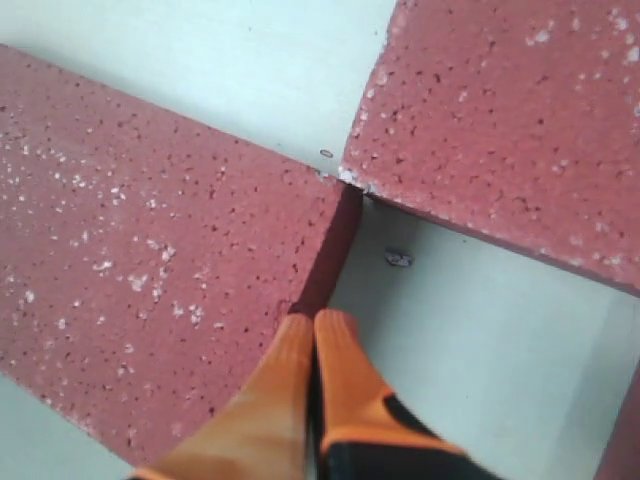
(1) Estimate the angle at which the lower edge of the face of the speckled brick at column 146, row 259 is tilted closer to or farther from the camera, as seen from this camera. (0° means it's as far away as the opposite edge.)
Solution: 5° closer.
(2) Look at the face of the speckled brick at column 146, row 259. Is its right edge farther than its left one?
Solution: Nope.
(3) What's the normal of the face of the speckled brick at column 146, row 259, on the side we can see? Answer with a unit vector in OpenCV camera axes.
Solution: (-0.28, -0.11, -0.95)
